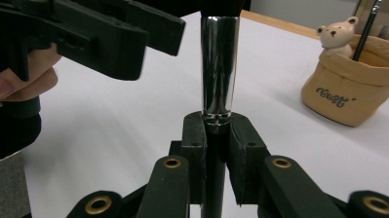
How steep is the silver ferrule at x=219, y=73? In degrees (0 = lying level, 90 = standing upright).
72 degrees

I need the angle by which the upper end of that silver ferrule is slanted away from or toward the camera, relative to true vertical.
18 degrees away from the camera

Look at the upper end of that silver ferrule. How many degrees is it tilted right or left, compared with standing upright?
4 degrees right

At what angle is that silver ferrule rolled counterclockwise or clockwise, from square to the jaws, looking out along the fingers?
1 degree clockwise

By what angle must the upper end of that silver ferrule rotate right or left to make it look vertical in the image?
Turn it 5 degrees left

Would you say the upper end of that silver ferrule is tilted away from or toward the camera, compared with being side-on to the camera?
Toward the camera

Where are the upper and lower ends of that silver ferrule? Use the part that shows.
x=223, y=16 and x=215, y=125

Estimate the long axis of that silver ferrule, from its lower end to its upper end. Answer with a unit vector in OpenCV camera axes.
[0.03, -0.92, -0.40]

